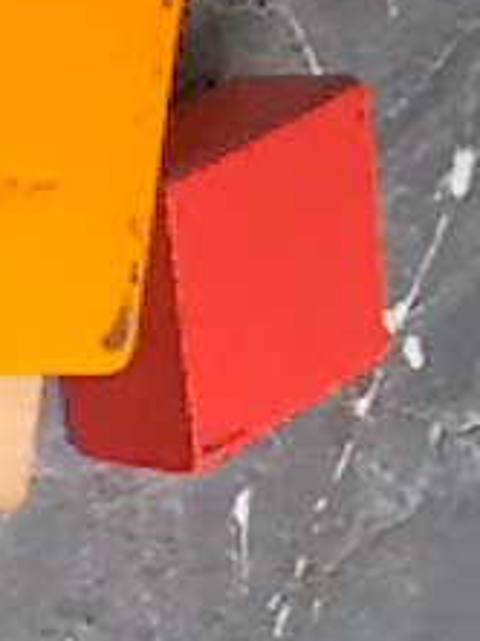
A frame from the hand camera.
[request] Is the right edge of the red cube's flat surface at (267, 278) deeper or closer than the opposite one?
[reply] Deeper
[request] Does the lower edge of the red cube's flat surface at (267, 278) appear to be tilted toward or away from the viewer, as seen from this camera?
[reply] Away from the viewer
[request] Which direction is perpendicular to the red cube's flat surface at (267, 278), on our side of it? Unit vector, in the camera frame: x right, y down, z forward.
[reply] x=0.81, y=0.10, z=-0.57
